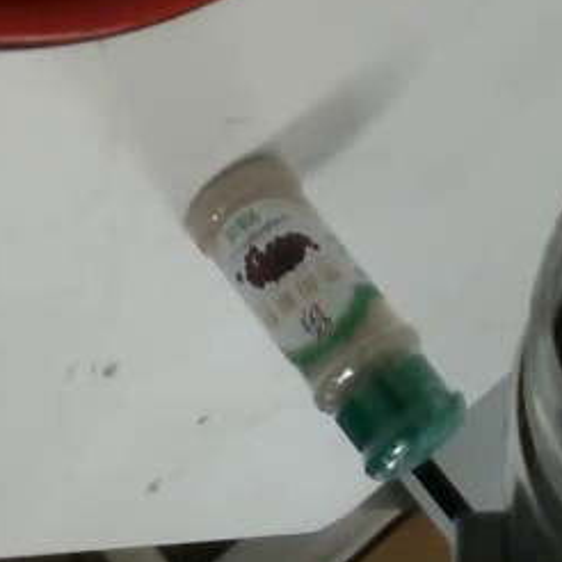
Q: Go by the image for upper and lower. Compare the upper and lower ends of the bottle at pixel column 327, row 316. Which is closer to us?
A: The lower end.
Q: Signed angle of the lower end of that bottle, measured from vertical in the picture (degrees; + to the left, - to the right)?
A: -39
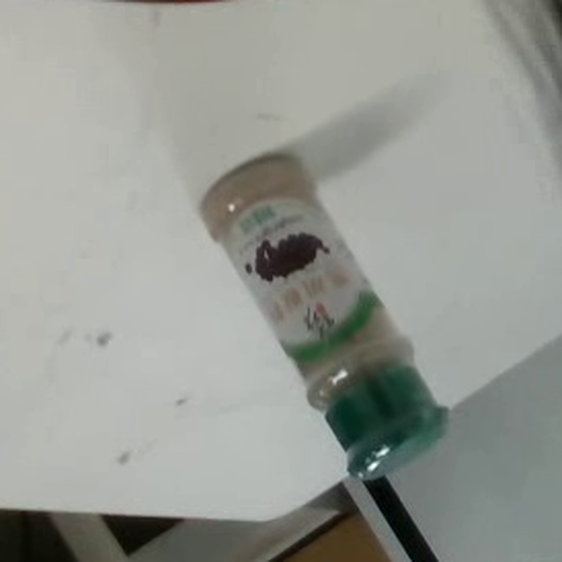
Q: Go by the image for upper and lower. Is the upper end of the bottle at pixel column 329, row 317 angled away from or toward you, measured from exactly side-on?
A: Away from me.
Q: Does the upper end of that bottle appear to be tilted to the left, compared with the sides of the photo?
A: Yes.
